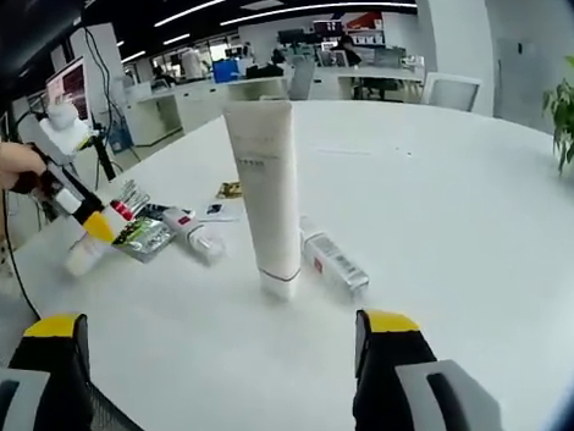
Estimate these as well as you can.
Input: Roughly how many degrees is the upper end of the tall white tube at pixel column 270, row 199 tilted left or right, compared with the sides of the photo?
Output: left by 7°
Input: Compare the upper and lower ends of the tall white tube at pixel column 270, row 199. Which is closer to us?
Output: the upper end
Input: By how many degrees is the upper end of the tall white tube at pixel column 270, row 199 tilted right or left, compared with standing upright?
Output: right by 1°
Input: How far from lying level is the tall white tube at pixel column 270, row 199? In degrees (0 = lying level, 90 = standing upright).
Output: 87°
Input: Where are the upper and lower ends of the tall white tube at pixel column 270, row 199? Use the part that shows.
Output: column 255, row 98 and column 280, row 300
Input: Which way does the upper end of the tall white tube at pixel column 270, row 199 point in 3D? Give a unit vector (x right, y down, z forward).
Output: (-0.07, -0.85, -0.52)
